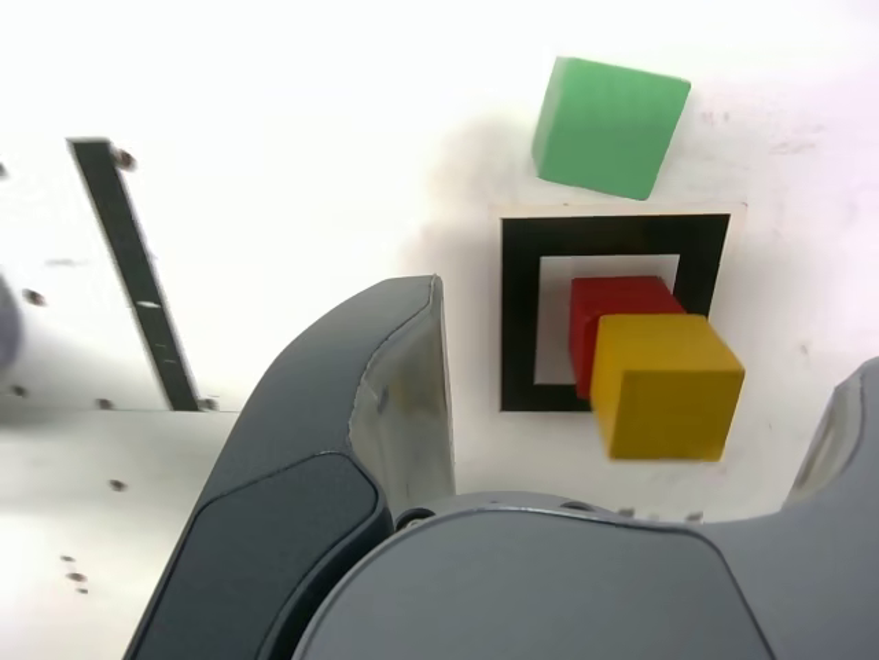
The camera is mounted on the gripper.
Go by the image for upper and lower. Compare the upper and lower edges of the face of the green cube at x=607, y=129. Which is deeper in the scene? the lower edge
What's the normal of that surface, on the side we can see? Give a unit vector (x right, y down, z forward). [-0.08, 0.48, -0.88]
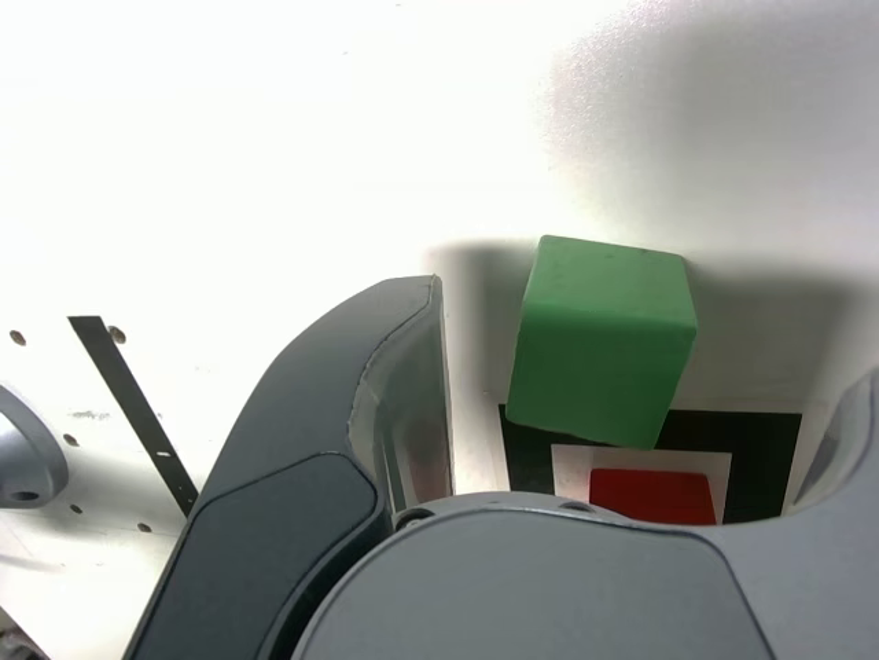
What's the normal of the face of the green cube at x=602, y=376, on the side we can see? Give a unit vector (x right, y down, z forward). [-0.26, 0.50, -0.83]
